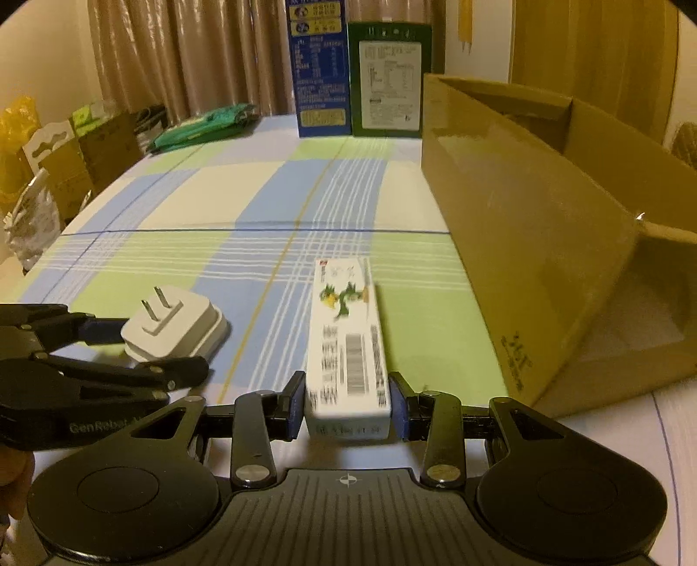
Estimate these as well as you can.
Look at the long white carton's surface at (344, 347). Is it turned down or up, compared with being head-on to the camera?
Up
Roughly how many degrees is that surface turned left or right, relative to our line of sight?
Left by 3°
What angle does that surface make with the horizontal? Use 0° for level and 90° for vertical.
4°
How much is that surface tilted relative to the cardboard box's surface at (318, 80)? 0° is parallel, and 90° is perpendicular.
87°
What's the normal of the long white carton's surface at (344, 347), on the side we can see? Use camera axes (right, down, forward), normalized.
[-0.03, -0.78, -0.63]
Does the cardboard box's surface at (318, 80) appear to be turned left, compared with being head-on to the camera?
Yes
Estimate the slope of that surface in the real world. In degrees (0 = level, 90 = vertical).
89°
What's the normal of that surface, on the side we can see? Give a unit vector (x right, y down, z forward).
[-0.08, 0.67, -0.73]
